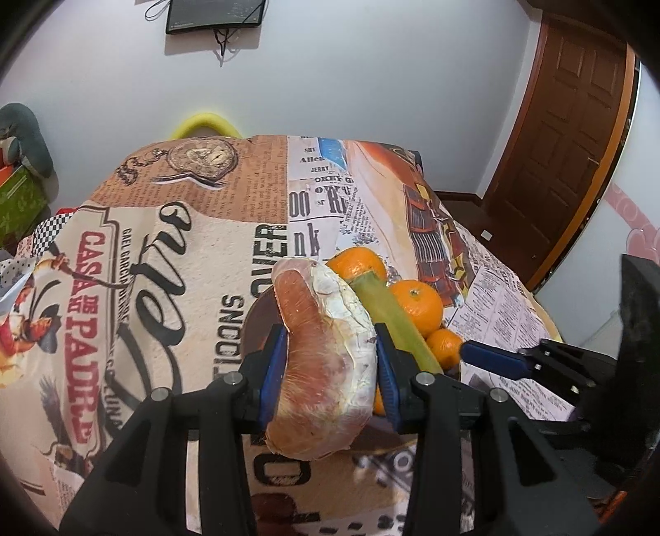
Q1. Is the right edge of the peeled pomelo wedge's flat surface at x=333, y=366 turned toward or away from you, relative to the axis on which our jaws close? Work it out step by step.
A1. Normal (right, down, forward): x=-0.38, y=-0.49, z=-0.79
Line between the fingertips: x=1.00, y=0.01, z=0.01
Result: Toward me

